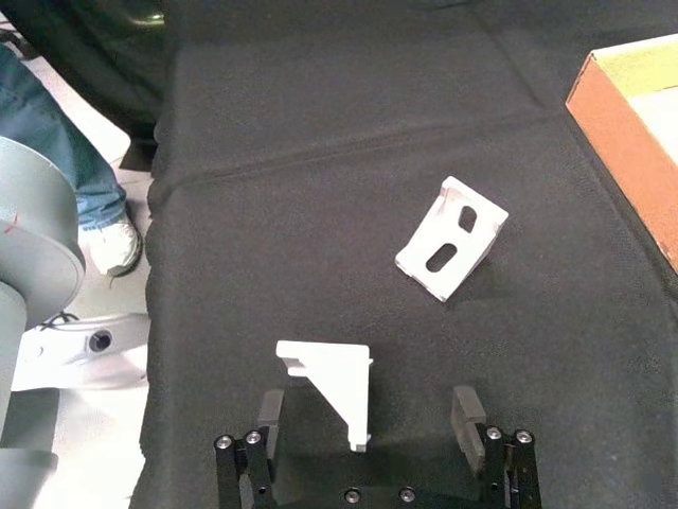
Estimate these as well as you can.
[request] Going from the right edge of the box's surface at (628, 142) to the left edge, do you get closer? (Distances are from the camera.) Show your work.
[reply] Normal (right, down, forward): (-0.98, 0.21, -0.03)
Result: no
